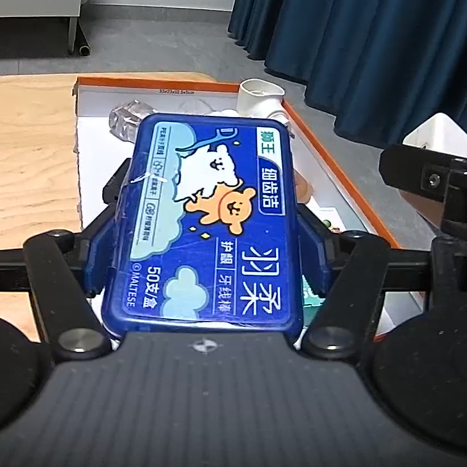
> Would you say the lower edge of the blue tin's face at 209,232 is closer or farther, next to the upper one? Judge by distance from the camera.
closer
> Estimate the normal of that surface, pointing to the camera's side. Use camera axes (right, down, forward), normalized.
[0.07, -0.49, -0.87]
